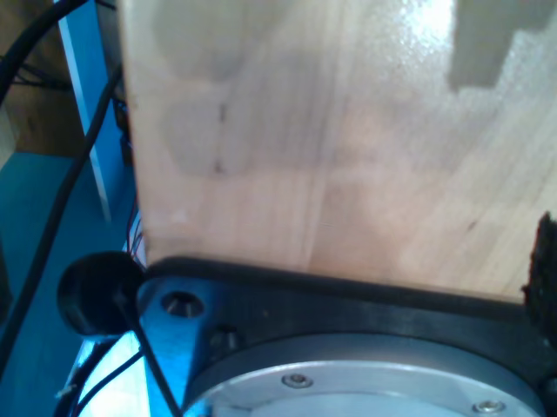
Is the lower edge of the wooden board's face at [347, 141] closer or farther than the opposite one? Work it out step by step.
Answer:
Normal (right, down, forward): (-0.08, 0.68, -0.73)
Result: farther
